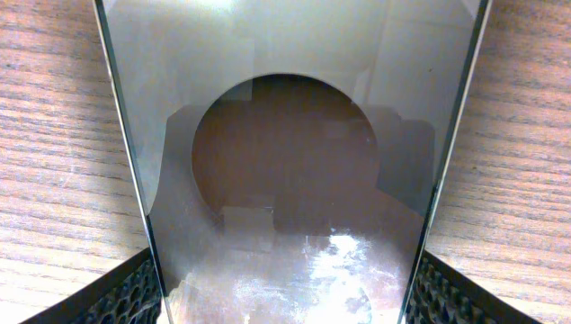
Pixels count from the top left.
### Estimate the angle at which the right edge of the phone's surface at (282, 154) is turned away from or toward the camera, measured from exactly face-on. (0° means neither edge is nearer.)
2 degrees toward the camera

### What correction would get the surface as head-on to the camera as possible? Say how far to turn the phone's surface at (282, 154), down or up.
turn it 20 degrees up

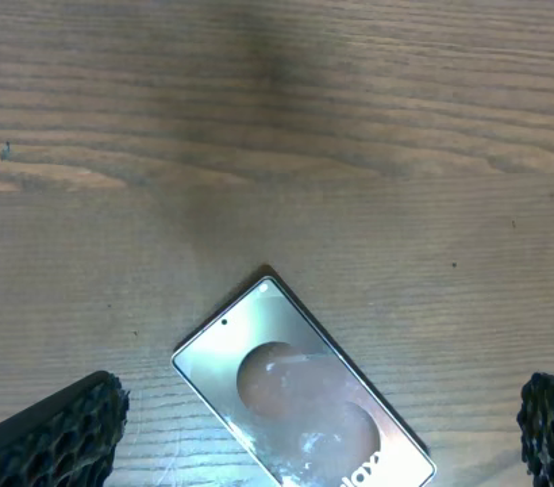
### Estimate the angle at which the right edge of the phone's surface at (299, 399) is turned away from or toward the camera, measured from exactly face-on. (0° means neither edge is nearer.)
3 degrees away from the camera

